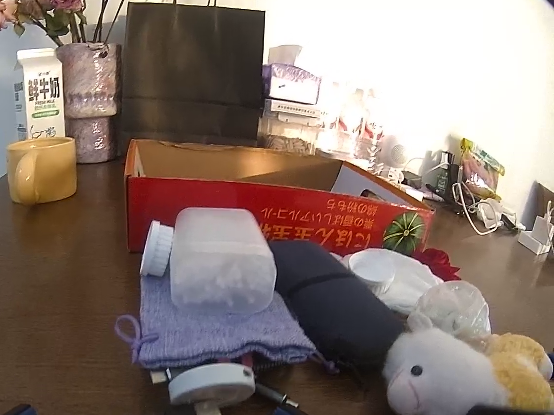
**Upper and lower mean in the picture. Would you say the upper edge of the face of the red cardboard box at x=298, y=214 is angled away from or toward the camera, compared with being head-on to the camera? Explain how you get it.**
Normal (right, down, forward): x=0.31, y=0.37, z=-0.87
Result: toward

